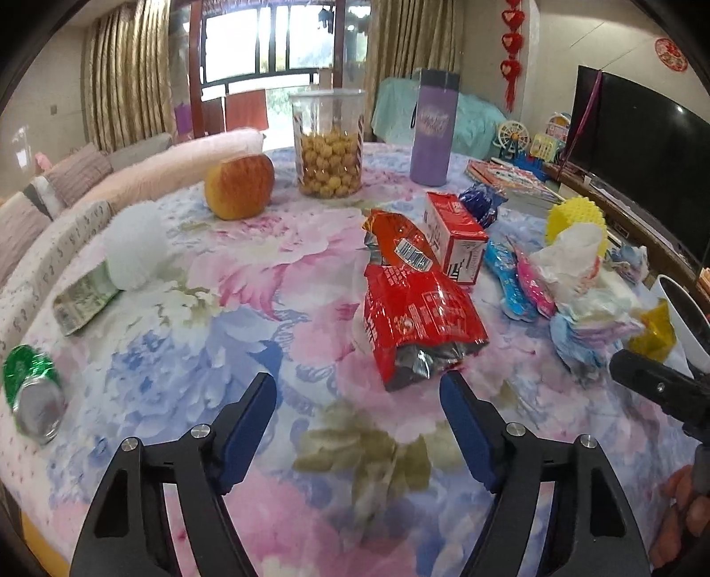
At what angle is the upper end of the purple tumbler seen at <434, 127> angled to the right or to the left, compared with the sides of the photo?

7° to the right

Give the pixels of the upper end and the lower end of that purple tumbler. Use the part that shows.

<440, 69> and <426, 186>

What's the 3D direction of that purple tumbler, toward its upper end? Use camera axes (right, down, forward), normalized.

(0.03, -0.77, -0.64)

